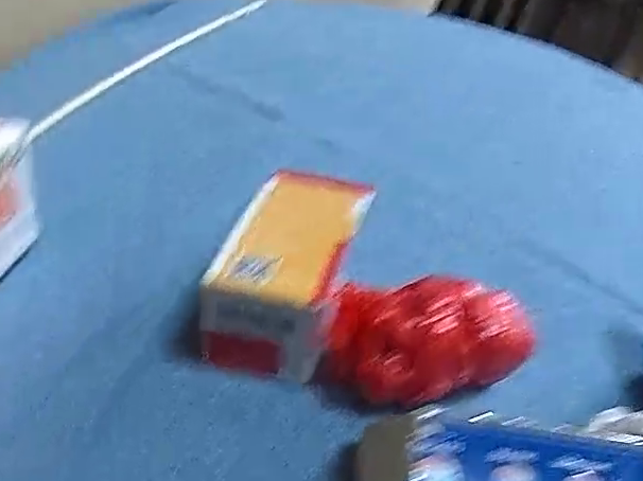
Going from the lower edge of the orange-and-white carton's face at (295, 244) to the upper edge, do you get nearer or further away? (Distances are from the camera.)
further away
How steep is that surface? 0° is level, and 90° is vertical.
3 degrees
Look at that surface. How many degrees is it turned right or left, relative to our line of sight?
6 degrees right
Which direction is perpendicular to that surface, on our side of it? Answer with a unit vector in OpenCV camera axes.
(0.10, -0.78, -0.62)
